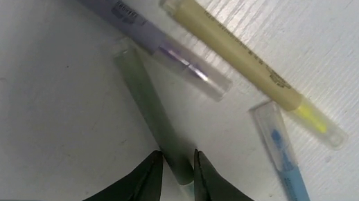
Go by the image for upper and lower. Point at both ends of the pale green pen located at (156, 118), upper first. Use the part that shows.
(122, 51) and (190, 183)
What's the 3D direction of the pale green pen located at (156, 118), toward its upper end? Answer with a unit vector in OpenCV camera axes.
[-0.39, -0.86, -0.31]
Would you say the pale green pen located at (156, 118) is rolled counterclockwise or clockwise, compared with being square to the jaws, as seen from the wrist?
counterclockwise
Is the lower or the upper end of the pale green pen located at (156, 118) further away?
the lower end
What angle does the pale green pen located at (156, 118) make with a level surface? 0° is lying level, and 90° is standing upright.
0°
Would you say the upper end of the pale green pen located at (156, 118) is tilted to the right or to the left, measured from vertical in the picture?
to the left
